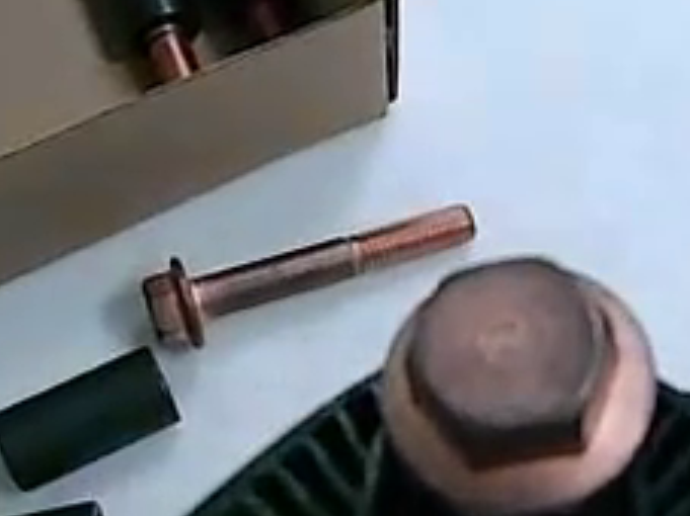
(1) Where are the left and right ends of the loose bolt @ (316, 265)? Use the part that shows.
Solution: (148, 315) and (475, 219)
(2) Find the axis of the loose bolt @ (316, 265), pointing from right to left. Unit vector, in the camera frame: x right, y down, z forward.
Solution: (-0.95, 0.28, -0.16)
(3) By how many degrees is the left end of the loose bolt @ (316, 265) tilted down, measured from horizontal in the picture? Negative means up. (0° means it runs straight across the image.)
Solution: 16
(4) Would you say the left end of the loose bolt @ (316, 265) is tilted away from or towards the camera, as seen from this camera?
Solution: towards
